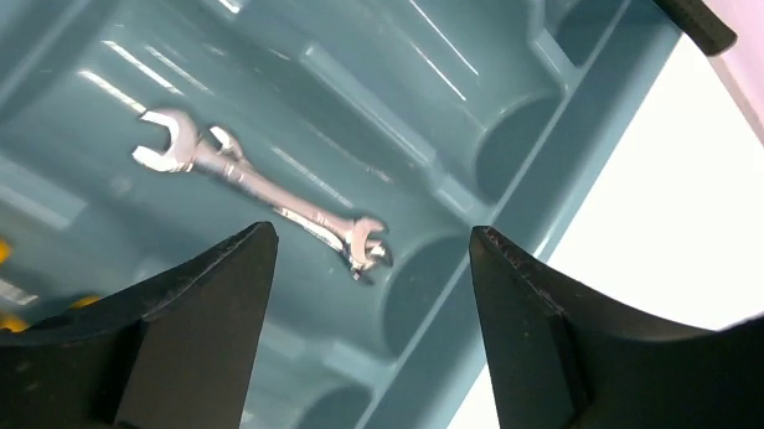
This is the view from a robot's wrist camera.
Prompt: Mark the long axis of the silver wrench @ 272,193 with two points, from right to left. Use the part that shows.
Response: 392,261 and 140,117

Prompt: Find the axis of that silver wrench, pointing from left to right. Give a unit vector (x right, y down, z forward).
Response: [0.74, 0.46, 0.49]

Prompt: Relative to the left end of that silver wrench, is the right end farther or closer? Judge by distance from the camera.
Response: Farther.

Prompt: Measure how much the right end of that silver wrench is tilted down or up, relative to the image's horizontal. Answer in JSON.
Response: {"direction": "down", "degrees": 30}

